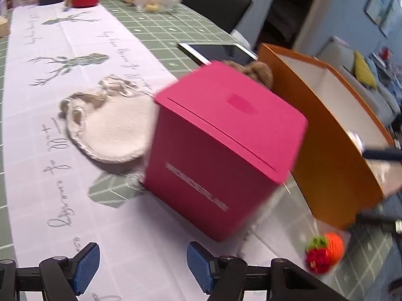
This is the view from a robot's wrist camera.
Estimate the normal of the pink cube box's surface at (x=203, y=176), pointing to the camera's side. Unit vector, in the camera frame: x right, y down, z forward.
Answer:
[-0.49, 0.53, -0.69]
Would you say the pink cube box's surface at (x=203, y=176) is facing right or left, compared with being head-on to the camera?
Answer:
Left
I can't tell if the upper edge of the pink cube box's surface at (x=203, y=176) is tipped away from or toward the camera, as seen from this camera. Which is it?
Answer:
Toward
